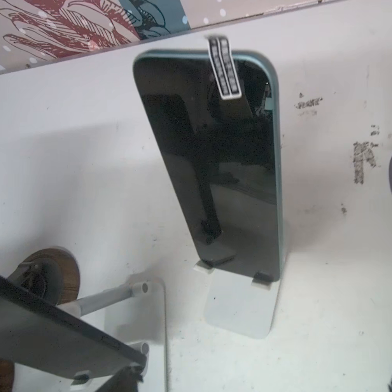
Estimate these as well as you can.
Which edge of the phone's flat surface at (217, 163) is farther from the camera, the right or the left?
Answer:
The left edge.
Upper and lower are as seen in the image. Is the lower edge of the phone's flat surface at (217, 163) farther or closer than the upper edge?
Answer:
Farther.
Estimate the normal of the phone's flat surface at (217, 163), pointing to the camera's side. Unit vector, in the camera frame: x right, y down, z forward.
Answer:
x=-0.48, y=0.62, z=-0.63
